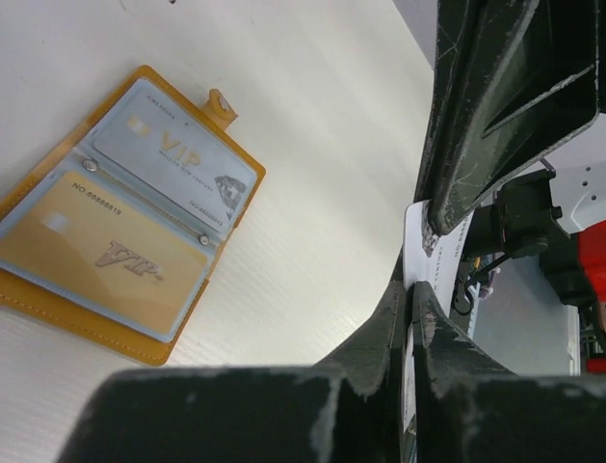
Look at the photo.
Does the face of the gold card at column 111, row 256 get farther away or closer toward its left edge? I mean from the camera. Closer.
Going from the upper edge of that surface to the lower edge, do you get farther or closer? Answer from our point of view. Closer.
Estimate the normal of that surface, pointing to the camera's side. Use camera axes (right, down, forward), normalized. (0.66, -0.23, -0.72)
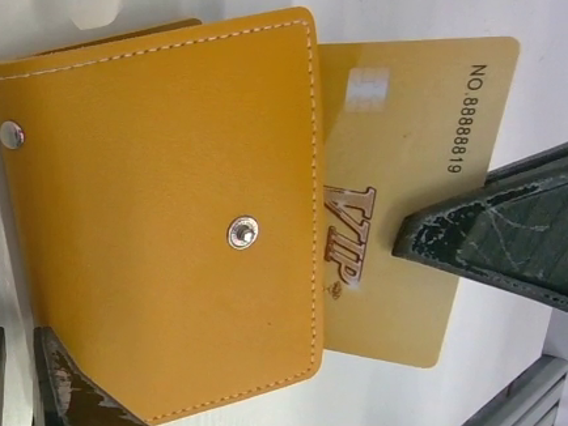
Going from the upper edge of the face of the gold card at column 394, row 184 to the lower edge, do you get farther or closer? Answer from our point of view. Farther.
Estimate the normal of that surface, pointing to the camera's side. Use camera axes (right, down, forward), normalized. (-0.06, 0.27, -0.96)
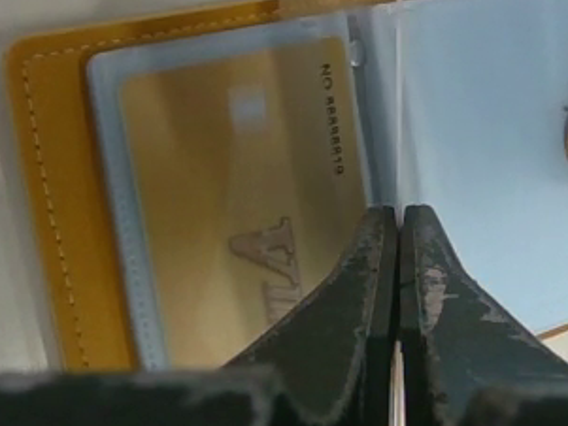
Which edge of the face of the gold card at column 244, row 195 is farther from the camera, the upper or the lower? Lower.
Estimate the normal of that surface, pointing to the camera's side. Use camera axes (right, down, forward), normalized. (0.59, 0.14, -0.80)
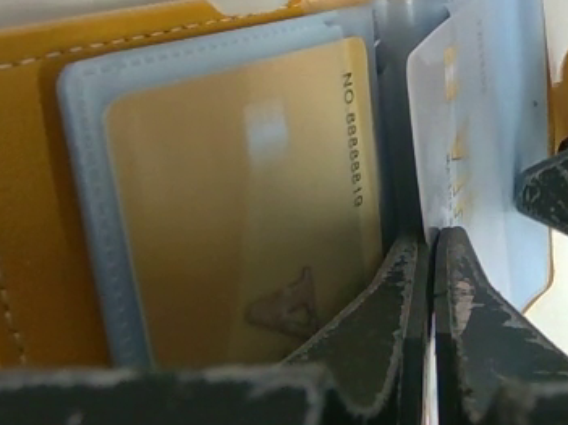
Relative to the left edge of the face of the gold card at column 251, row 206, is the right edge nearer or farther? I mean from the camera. Farther.
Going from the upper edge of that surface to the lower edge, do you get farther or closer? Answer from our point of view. Farther.
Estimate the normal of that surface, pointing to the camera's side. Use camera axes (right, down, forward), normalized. (0.69, 0.13, -0.72)
